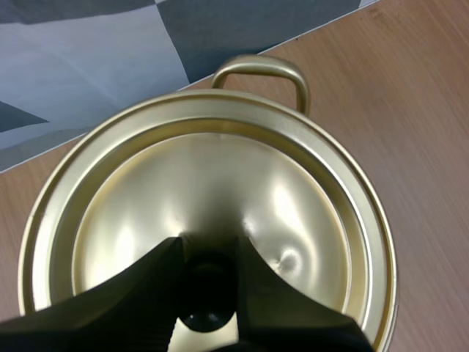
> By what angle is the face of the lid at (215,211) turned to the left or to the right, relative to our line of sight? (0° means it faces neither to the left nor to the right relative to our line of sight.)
4 deg to the left
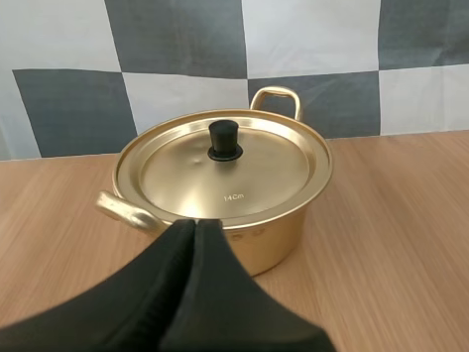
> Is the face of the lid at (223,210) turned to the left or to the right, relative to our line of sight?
To the left
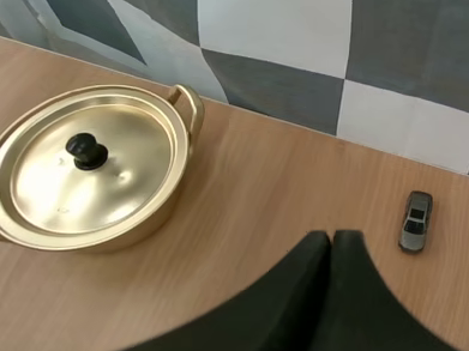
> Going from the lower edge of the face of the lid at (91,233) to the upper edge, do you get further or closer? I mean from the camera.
Further
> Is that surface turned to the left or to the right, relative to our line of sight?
To the left
